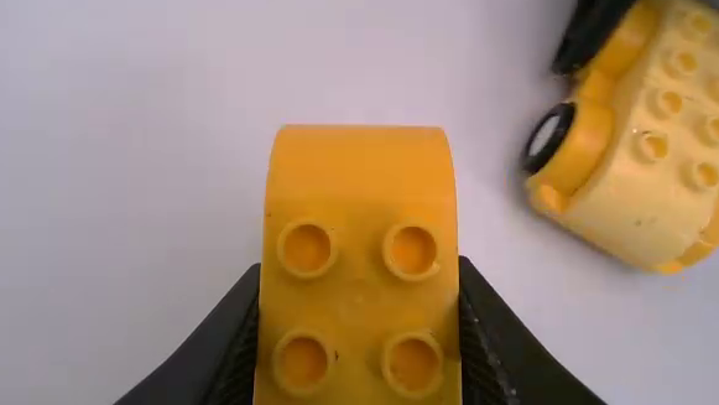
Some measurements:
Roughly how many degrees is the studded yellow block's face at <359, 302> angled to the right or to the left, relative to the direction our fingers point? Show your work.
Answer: Normal (right, down, forward): x=0.03, y=-0.10, z=-0.99
Fingers: x=-0.01, y=-0.60, z=0.80
Result: to the right by 2°
